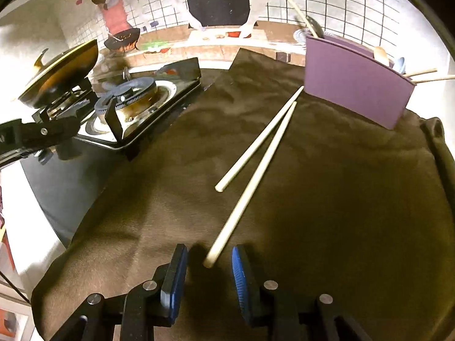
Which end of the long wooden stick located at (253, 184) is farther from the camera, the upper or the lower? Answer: Upper
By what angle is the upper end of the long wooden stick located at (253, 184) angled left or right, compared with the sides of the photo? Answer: 28 deg right
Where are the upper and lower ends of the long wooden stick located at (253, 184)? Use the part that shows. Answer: (295, 101) and (205, 266)
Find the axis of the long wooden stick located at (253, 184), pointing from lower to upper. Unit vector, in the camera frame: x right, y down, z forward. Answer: (0.47, -0.70, 0.54)
